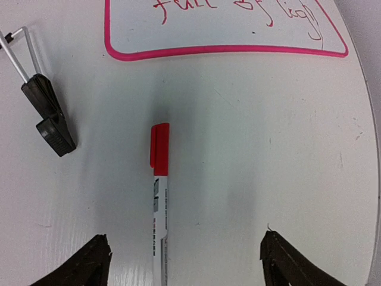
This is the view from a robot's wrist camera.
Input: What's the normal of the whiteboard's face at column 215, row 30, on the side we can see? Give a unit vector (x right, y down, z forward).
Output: [0.16, -0.23, -0.96]
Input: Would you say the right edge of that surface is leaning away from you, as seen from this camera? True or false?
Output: true
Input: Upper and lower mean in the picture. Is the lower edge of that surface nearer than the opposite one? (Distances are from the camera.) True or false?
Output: true
